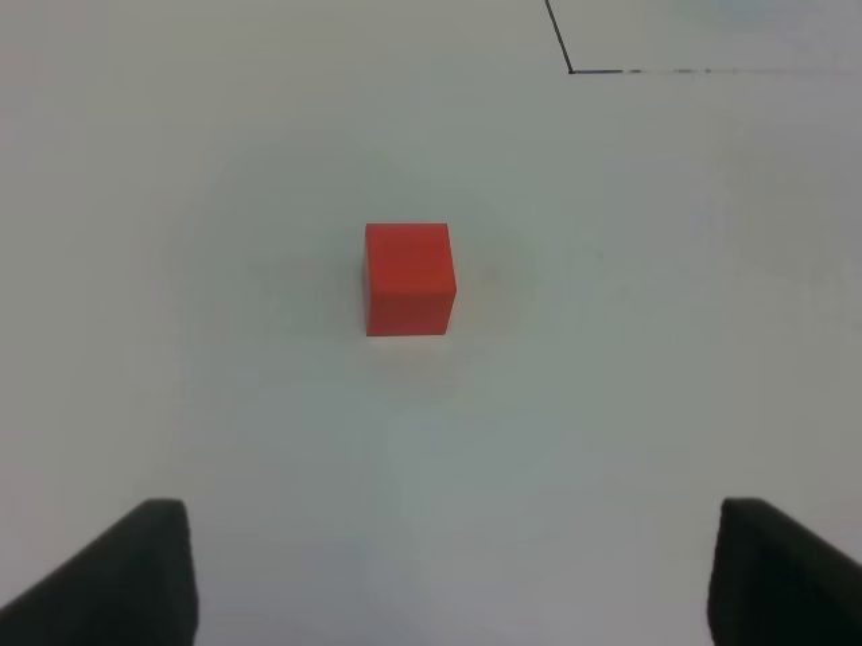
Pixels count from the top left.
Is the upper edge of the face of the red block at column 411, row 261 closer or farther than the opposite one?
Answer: farther
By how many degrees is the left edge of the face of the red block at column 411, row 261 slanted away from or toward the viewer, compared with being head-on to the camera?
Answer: 6 degrees toward
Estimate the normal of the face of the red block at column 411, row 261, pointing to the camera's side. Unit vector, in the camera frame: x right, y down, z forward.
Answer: (0.10, -0.55, -0.83)
